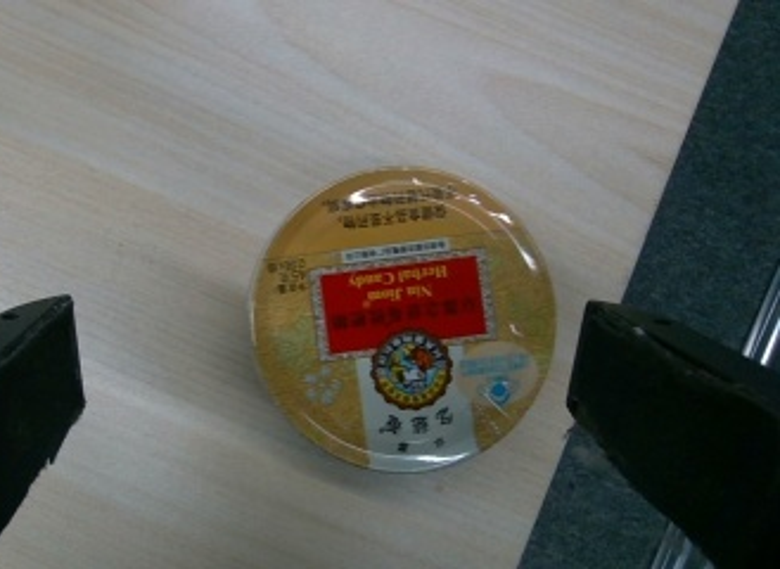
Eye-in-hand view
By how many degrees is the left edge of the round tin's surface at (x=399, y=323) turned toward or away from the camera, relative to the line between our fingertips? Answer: 1 deg toward
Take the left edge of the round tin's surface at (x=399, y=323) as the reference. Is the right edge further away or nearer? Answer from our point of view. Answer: Further away
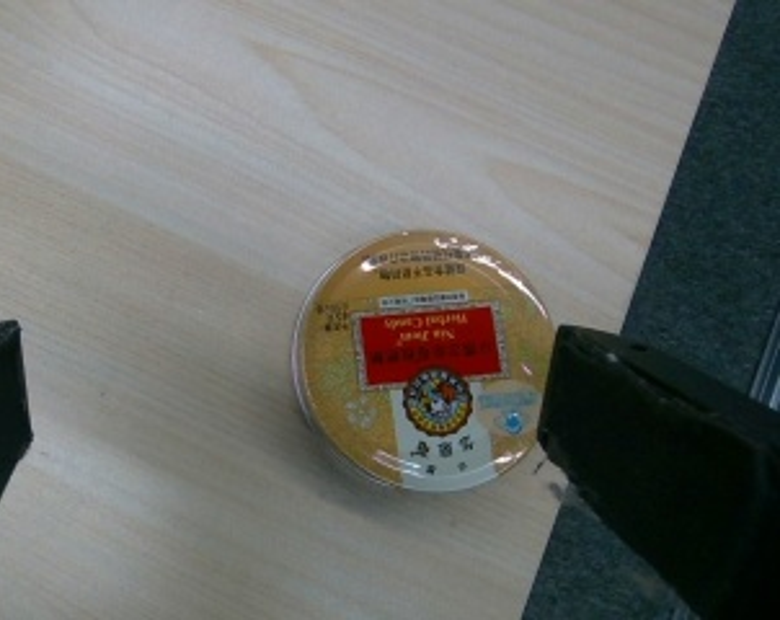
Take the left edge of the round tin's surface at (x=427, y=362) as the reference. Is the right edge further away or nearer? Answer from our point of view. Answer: Further away
